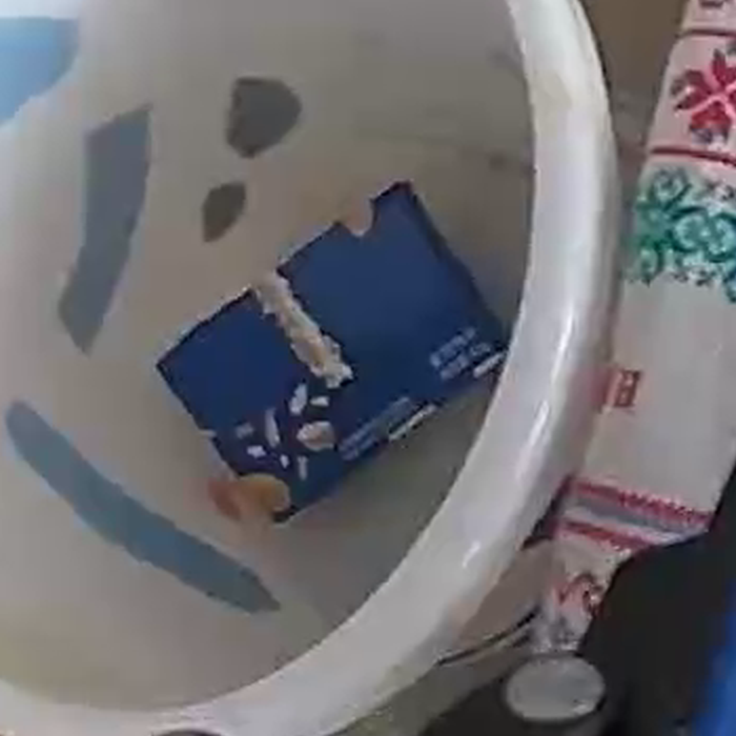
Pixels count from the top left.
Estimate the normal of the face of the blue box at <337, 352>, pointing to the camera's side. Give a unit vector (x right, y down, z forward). (-0.16, 0.01, -0.99)
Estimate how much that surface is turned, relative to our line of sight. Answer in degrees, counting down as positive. 0
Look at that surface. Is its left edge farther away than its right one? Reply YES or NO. YES
